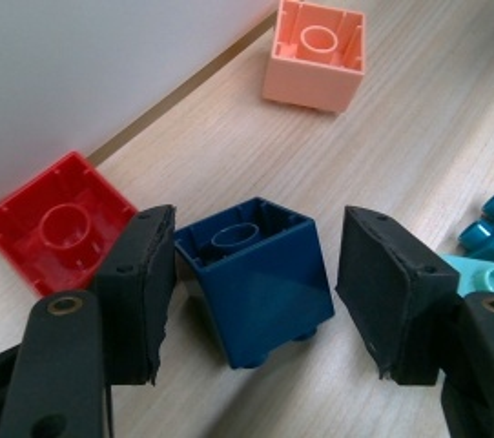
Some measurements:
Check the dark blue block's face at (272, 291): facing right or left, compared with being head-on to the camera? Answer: right
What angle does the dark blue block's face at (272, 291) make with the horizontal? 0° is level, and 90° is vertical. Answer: 40 deg
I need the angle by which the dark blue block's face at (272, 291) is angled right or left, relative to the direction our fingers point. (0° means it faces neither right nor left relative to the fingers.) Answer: 22 deg right
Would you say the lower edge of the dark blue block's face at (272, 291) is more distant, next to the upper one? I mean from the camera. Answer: yes
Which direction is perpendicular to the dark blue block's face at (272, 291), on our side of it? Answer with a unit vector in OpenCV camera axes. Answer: (0.42, 0.17, -0.89)
